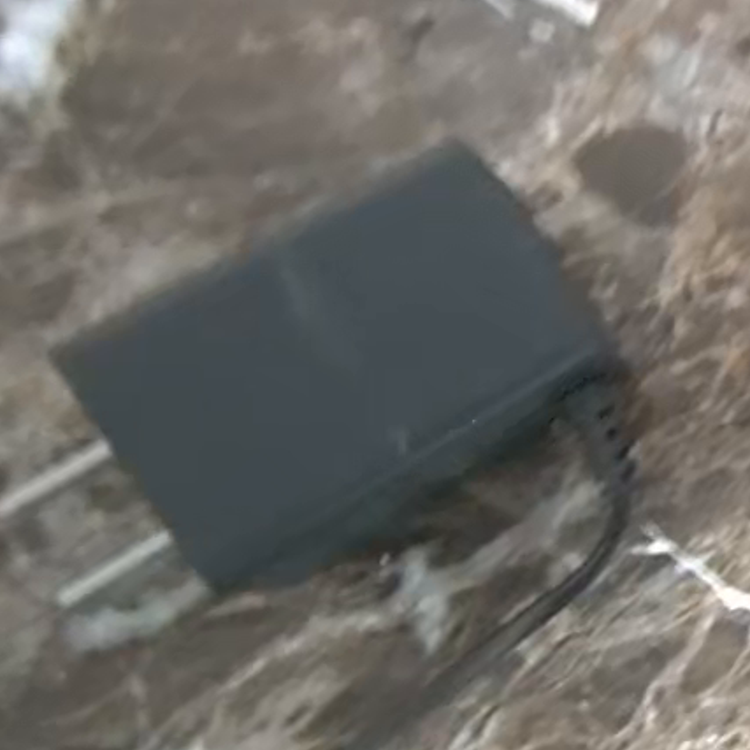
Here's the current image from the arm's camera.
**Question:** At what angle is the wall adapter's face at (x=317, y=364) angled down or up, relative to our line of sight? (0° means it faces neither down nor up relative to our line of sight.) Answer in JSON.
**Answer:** {"direction": "up", "degrees": 6}

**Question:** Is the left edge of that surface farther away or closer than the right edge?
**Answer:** Farther away

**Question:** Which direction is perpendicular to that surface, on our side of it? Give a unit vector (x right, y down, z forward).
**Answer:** x=-0.32, y=-0.10, z=-0.94

